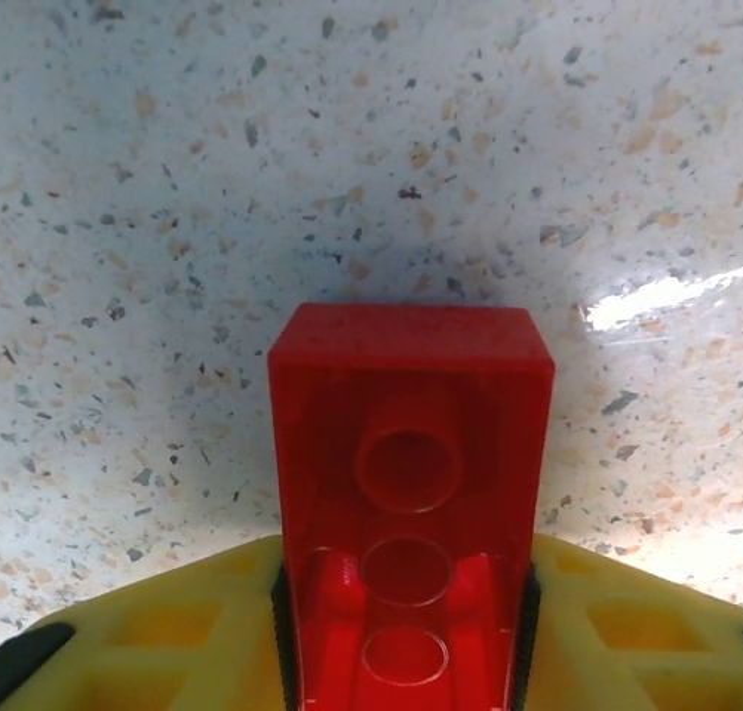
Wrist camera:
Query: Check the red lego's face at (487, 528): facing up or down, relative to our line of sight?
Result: down
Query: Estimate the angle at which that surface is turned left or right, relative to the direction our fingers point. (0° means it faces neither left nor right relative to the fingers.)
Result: 0°
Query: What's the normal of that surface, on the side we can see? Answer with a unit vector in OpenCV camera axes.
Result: x=-0.06, y=0.34, z=-0.94
